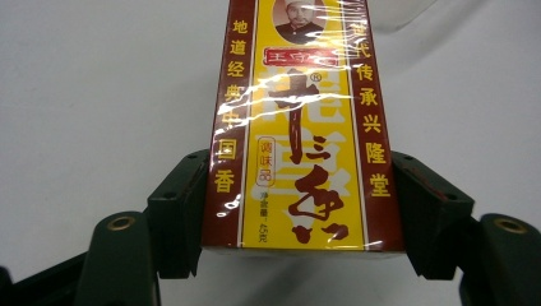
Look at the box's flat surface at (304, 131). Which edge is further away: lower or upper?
the upper edge

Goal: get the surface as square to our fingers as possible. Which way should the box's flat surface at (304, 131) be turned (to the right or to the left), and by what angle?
turn it to the left by 2 degrees

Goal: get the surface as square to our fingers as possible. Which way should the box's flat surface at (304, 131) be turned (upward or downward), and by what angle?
turn it downward by 39 degrees

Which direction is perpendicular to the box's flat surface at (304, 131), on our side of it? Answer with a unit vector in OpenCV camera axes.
[0.02, -0.36, -0.93]

